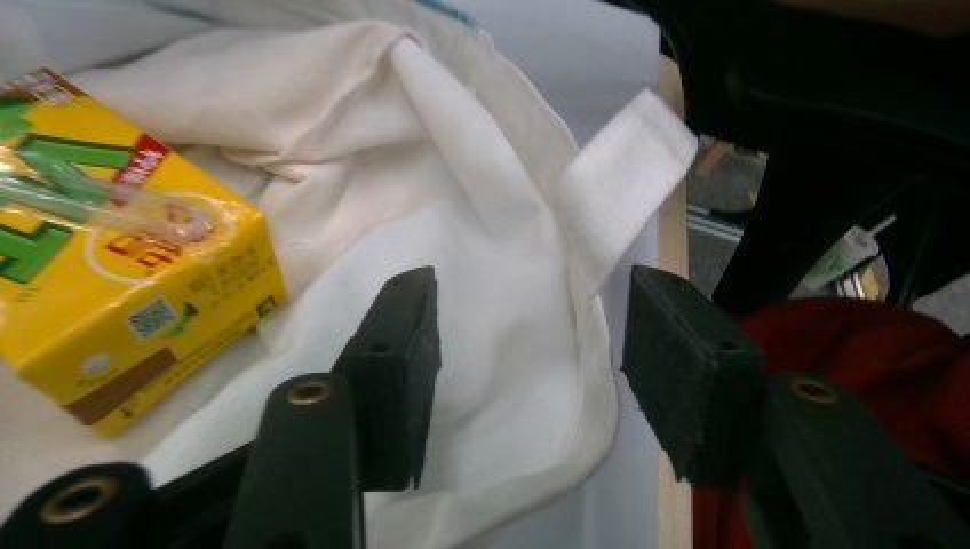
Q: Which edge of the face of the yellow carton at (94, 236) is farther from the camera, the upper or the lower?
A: The upper edge
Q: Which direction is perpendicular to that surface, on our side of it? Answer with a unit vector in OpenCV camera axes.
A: [0.17, -0.62, -0.77]
